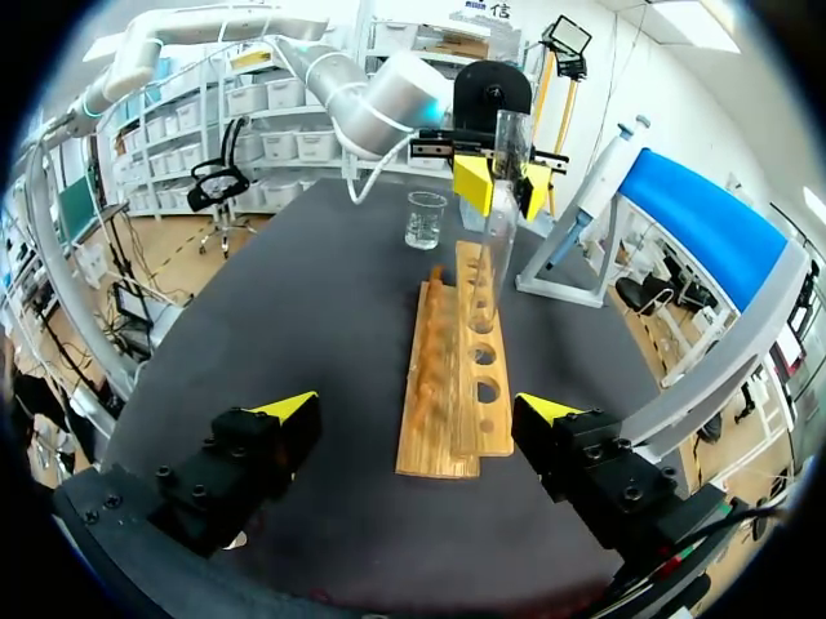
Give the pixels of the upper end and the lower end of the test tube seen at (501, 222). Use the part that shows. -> (515, 112) and (478, 332)
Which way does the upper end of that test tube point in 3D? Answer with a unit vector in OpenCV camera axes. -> (0.00, -0.74, -0.67)
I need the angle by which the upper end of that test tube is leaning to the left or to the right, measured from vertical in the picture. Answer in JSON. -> {"direction": "right", "degrees": 9}
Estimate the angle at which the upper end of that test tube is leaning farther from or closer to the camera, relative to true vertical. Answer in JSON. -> {"direction": "closer", "degrees": 1}
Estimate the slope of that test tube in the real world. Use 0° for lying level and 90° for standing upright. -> 84 degrees.
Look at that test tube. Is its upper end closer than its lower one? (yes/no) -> Yes.
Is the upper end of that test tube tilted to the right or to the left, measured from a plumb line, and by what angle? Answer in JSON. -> {"direction": "left", "degrees": 6}
